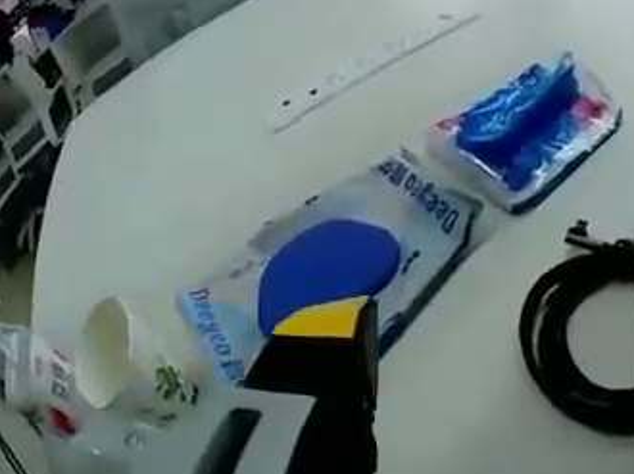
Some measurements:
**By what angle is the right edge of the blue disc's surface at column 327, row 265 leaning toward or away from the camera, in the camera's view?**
toward by 26°

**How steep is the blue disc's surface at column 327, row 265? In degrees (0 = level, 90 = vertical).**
3°

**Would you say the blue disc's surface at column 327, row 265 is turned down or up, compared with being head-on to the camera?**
up

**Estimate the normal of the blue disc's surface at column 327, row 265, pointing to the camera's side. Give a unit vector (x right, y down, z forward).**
x=-0.39, y=-0.54, z=-0.75

